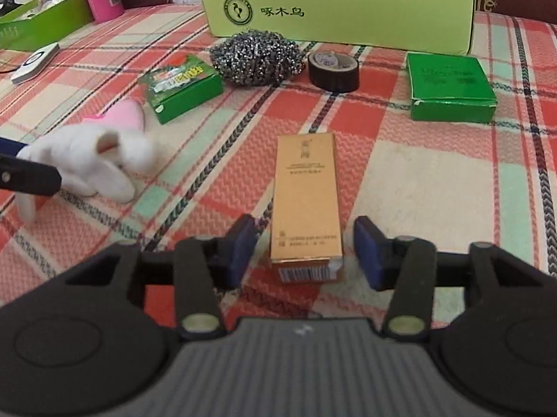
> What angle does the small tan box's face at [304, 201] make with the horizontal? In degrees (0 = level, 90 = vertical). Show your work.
Normal (right, down, forward): x=-0.15, y=-0.61, z=-0.78
Up: x=-0.15, y=-0.62, z=-0.77
Result: 1 degree
